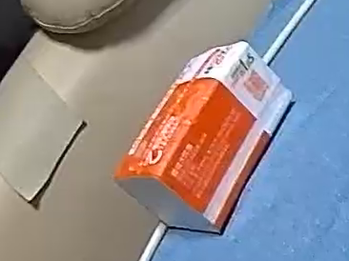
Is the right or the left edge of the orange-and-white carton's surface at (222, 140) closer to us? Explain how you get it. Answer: Normal (right, down, forward): (0.47, -0.07, -0.88)
Result: Left.
